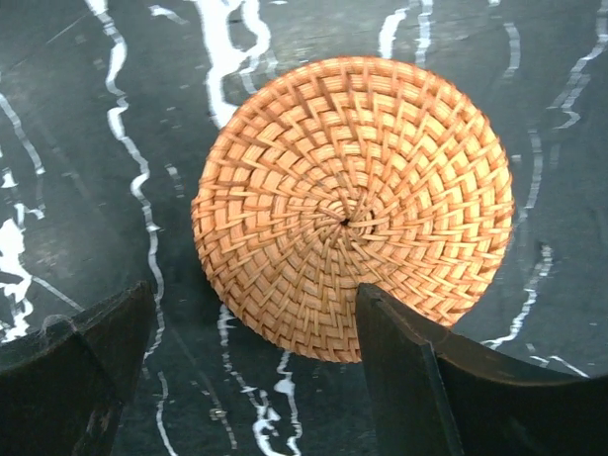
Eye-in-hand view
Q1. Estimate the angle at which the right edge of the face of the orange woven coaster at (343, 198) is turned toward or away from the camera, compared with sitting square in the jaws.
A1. 6° toward the camera

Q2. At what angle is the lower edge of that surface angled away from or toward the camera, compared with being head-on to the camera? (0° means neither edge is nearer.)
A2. 9° away from the camera

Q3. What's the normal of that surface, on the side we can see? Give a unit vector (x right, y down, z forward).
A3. [-0.02, 0.22, -0.97]

